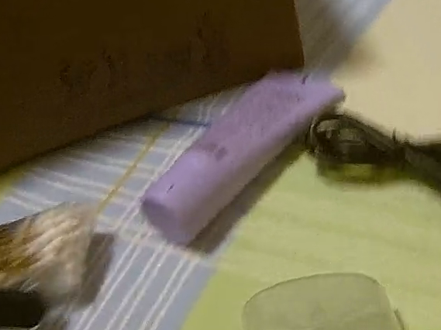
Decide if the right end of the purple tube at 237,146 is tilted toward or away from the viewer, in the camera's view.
away

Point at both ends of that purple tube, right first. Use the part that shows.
322,69 and 155,227

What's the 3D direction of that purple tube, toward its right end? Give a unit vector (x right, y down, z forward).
(0.60, -0.57, 0.56)

